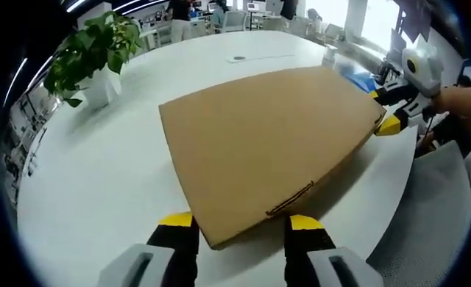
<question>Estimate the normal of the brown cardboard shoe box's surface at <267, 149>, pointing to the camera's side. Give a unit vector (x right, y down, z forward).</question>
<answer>x=-0.02, y=-0.63, z=-0.78</answer>
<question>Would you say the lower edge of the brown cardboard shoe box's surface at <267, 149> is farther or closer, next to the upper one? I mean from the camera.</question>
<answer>closer</answer>
